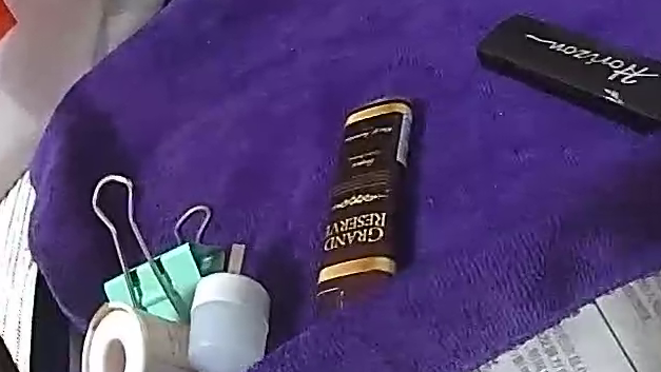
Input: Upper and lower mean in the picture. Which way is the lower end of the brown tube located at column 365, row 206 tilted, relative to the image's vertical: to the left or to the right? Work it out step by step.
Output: Ends: lower column 348, row 317; upper column 389, row 96
Result: left
